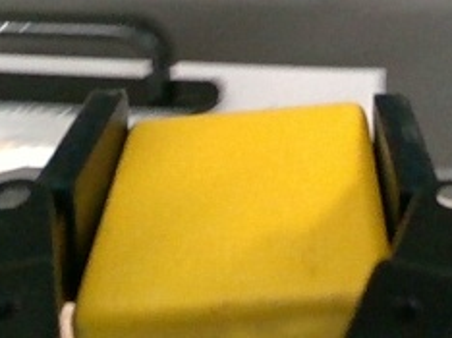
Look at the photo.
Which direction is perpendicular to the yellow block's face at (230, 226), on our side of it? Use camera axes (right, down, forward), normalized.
[-0.16, -0.73, -0.67]
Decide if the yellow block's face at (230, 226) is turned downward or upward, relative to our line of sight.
up
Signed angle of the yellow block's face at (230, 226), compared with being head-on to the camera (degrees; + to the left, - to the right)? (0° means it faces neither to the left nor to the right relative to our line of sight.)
12
